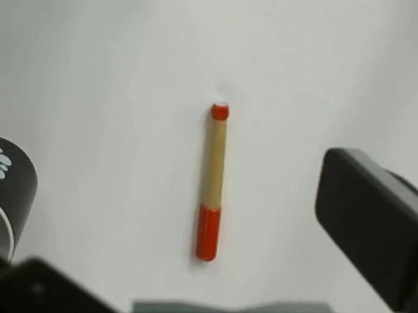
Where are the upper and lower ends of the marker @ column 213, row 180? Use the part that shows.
column 221, row 102 and column 204, row 260
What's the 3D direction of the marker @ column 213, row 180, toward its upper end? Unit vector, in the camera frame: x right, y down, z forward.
(0.10, -0.94, -0.32)
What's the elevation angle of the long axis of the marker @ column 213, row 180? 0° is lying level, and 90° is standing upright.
2 deg.
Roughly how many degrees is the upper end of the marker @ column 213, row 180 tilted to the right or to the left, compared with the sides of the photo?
Right by 6 deg.
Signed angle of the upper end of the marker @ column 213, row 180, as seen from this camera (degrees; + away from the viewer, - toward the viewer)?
-21
